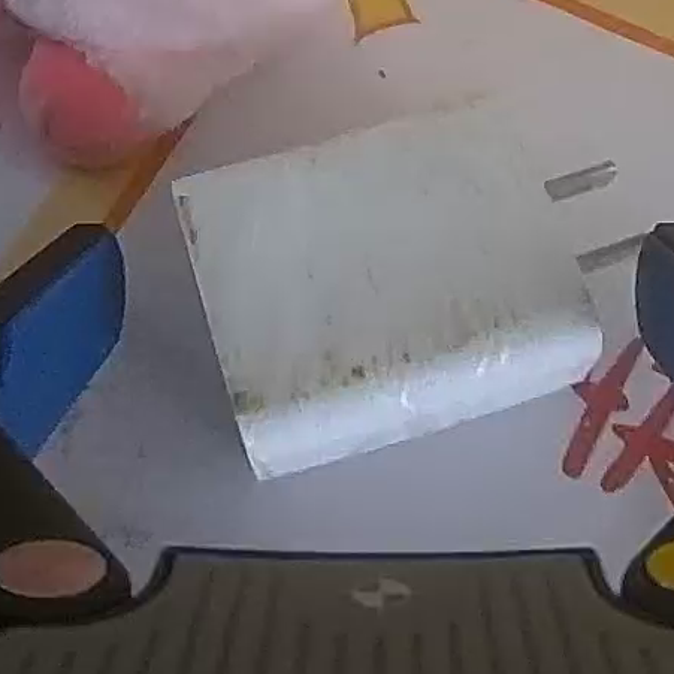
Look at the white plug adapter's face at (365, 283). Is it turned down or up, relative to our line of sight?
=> up
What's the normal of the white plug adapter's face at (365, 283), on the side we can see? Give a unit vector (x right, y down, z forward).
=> [-0.06, -0.22, -0.97]
